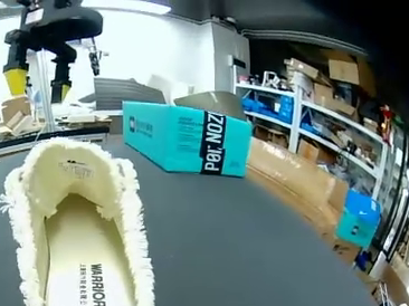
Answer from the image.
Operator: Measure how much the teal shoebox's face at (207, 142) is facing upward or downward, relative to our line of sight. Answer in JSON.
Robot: {"direction": "down", "degrees": 12}
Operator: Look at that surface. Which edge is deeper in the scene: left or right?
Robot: Right
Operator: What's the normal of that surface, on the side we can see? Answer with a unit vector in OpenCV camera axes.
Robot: [0.55, 0.21, -0.81]
